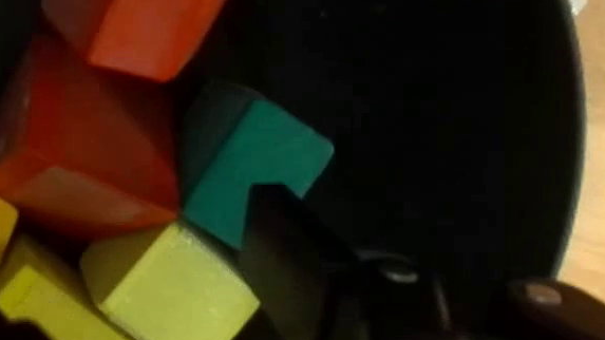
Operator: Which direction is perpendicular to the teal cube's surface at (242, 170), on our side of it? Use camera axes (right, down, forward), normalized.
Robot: [0.40, 0.27, -0.88]
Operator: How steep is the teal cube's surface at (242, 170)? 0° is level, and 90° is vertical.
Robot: 4°
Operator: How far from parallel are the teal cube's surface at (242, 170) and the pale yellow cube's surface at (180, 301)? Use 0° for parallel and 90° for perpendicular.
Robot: 3°
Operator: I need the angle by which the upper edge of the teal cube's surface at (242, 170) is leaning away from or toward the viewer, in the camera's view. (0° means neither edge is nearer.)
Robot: 16° toward
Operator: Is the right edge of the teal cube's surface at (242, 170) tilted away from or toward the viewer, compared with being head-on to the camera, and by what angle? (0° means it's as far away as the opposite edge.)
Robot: 21° away
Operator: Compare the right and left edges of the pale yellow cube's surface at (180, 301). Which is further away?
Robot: right
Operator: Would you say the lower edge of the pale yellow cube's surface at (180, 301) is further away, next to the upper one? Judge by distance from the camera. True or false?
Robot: true
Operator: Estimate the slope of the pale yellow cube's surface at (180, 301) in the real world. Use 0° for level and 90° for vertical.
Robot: 1°
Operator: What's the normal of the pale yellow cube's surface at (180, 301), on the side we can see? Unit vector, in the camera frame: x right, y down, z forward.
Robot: [0.44, 0.26, -0.86]
